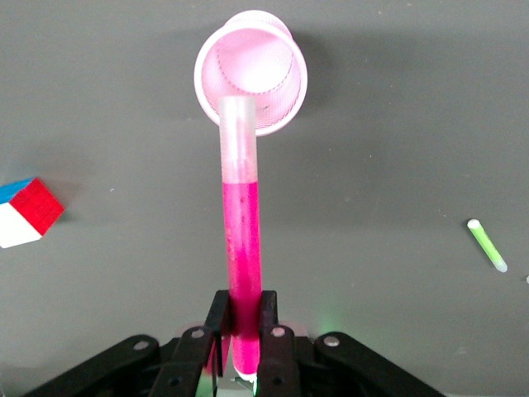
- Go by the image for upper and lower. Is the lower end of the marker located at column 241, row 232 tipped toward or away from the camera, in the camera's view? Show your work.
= Ends: lower column 249, row 381; upper column 235, row 93
Axis, upper to lower (right, down, forward): [0.04, 0.99, 0.11]
Result: away from the camera
